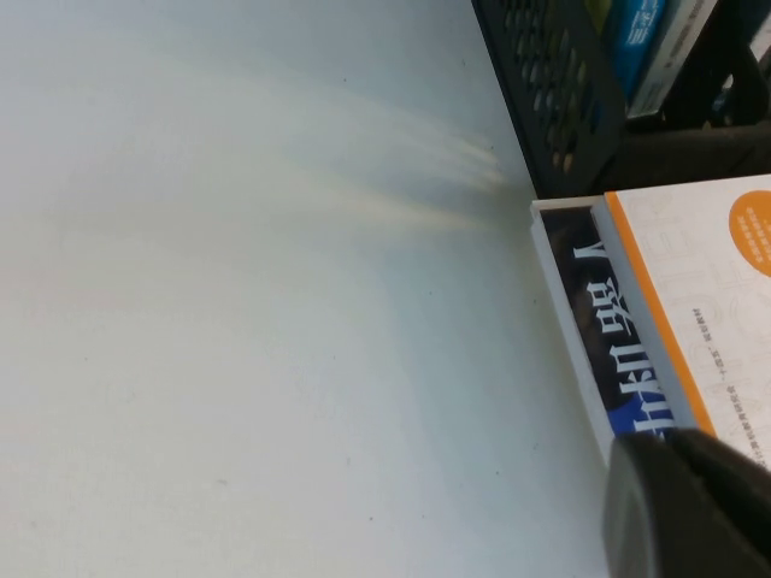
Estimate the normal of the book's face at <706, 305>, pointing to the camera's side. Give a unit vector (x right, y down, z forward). x=0.15, y=-0.45, z=-0.88
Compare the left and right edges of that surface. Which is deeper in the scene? right
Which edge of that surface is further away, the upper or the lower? upper
